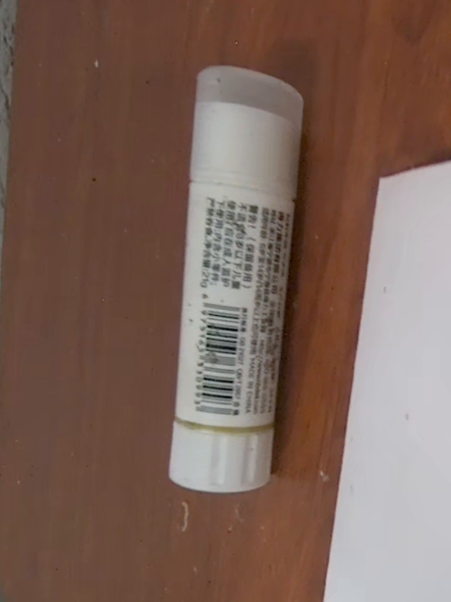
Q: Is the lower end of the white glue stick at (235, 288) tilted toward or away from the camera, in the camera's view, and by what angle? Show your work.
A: Ends: lower (221, 491); upper (249, 70)
Axis, upper to lower (right, down, forward): x=-0.09, y=0.99, z=0.05
Result: away from the camera by 2 deg
